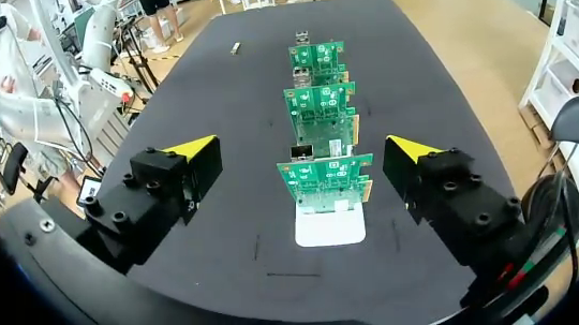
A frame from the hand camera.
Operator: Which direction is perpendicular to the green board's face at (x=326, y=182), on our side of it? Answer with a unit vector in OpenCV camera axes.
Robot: (-0.05, 0.86, -0.51)
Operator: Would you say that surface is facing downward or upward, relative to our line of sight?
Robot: downward
